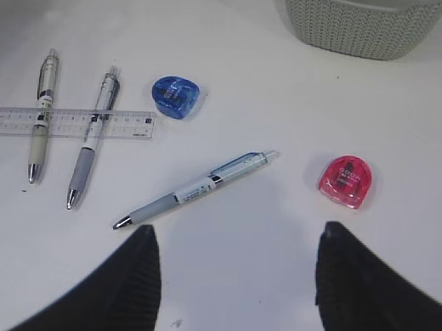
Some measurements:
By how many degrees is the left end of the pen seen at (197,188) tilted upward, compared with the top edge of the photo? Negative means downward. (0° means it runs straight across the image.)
-26

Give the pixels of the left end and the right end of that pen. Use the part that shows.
(113,229) and (276,149)

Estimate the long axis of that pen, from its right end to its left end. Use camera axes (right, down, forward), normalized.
(-0.89, 0.44, -0.13)

